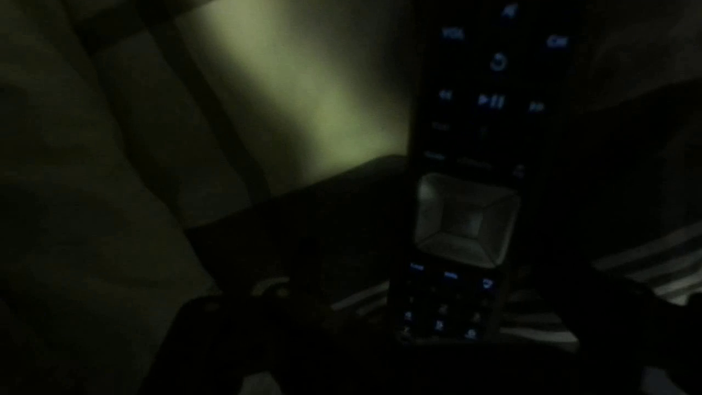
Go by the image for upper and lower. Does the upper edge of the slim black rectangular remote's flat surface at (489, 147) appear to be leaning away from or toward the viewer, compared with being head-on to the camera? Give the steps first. Normal (right, down, forward): (-0.37, 0.42, -0.83)
Result: Toward the viewer.
